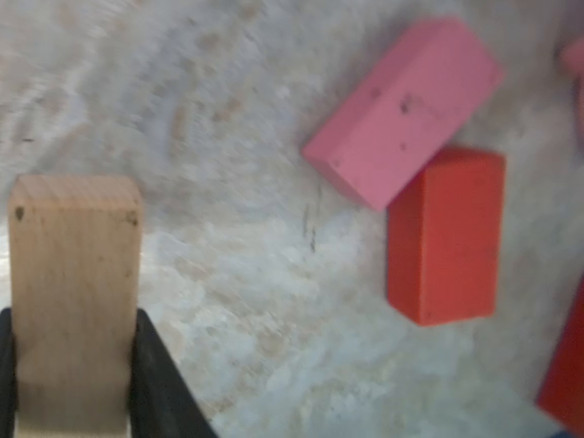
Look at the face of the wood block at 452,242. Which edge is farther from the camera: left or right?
the right edge

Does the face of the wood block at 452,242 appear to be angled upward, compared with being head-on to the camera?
nope

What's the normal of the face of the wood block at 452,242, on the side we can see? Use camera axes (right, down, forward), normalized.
x=0.51, y=0.34, z=-0.79

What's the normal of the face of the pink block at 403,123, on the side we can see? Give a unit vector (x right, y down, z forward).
x=0.49, y=0.32, z=-0.81

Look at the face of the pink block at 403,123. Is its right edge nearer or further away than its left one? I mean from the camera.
further away

